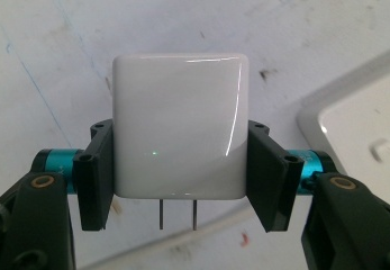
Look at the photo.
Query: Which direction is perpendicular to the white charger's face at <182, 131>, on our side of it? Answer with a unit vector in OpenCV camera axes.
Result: (0.10, 0.08, -0.99)
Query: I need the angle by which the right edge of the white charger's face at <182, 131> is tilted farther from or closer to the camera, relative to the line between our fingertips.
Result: closer to the camera by 4°
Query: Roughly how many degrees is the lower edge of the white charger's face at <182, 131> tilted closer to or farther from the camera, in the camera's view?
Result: farther from the camera by 4°
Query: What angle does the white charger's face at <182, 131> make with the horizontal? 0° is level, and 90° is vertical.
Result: 3°
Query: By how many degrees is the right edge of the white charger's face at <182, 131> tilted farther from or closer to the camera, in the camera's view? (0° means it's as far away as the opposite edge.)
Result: farther from the camera by 3°
